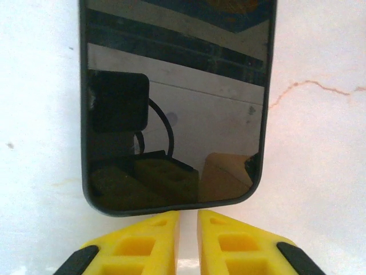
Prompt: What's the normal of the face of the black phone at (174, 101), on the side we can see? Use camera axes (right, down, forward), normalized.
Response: [0.35, 0.12, -0.93]

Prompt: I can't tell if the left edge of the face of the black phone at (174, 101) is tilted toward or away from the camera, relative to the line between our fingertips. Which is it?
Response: toward

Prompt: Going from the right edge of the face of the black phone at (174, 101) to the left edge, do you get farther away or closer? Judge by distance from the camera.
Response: closer

